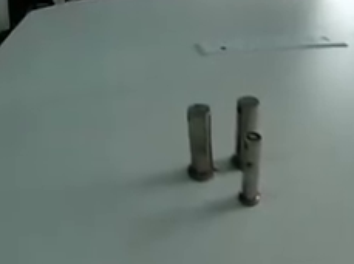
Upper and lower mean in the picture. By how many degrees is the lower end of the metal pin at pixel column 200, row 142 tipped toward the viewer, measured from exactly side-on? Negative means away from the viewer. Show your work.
Ends: lower column 202, row 180; upper column 198, row 104
Axis, upper to lower (right, down, forward): (0.08, 0.84, 0.53)
Result: -34

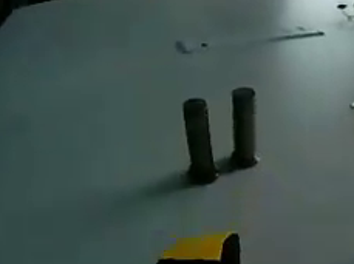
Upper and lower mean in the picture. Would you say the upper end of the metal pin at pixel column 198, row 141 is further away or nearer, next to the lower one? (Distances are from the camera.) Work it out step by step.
Ends: upper column 194, row 99; lower column 204, row 183
Axis, lower to upper (right, down, forward): (-0.12, -0.85, -0.51)
Result: Nearer

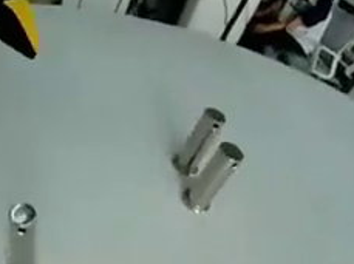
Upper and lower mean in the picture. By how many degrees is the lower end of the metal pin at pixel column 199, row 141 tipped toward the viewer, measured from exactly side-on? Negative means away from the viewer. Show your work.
Ends: lower column 180, row 173; upper column 219, row 110
Axis, upper to lower (right, down, forward): (-0.39, 0.74, 0.55)
Result: -33

